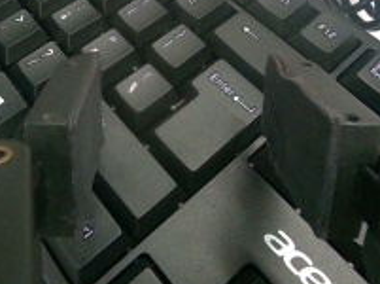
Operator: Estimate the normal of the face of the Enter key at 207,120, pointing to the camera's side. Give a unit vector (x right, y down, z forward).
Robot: (0.07, -0.36, -0.93)
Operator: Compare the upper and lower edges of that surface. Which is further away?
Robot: the upper edge
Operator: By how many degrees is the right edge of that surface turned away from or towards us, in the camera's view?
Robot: 7° away from us
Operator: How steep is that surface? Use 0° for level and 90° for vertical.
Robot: 3°
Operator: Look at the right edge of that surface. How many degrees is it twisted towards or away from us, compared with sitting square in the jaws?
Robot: 2° towards us
